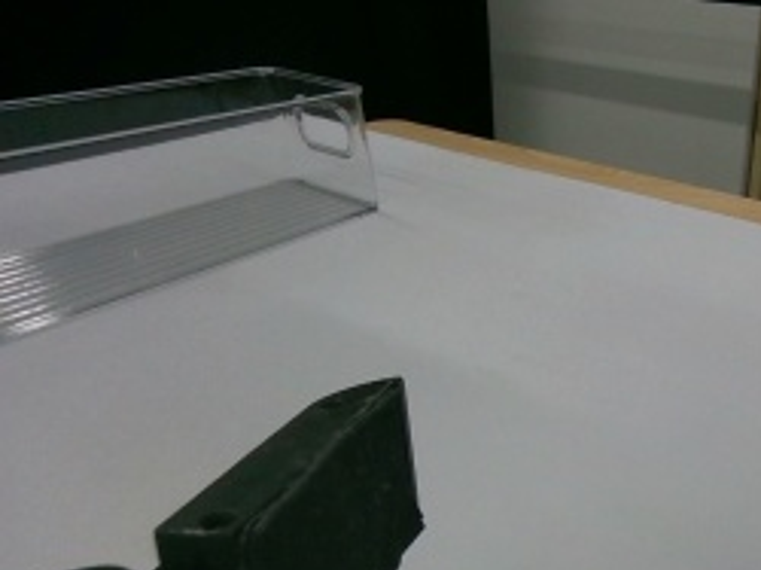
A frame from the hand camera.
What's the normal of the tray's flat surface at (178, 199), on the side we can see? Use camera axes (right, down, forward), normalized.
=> (0.61, 0.32, -0.73)
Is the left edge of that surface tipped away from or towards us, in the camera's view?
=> Towards us.
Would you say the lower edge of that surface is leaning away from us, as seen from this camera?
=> Yep.
